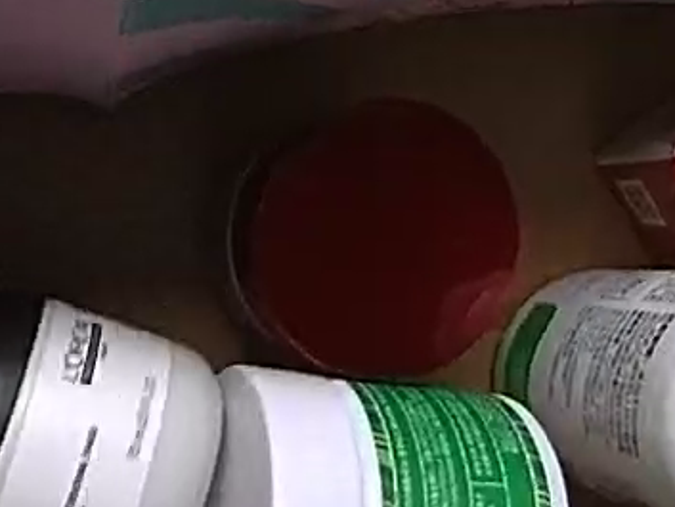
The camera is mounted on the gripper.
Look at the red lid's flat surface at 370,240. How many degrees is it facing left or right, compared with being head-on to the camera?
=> 19 degrees right.
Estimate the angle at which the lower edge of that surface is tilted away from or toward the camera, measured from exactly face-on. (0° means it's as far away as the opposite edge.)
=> 1 degree away.
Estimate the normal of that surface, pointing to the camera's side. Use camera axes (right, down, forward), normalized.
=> (0.29, 0.03, -0.96)
